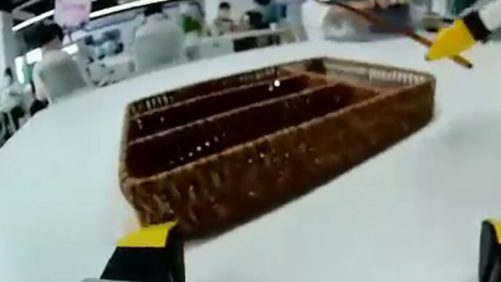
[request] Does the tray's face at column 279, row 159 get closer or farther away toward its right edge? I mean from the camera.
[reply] Farther away.
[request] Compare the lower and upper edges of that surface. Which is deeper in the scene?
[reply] Lower.
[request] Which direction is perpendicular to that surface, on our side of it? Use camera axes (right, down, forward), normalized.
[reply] (0.40, 0.25, -0.88)
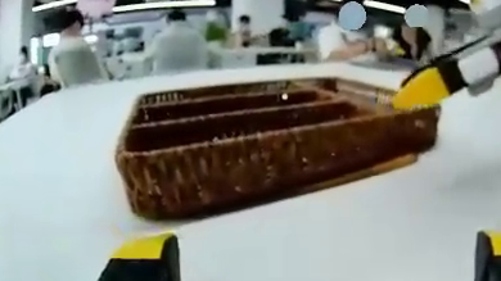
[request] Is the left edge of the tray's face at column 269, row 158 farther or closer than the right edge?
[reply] Closer.
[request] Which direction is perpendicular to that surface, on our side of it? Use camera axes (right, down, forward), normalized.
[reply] (0.32, 0.24, -0.92)
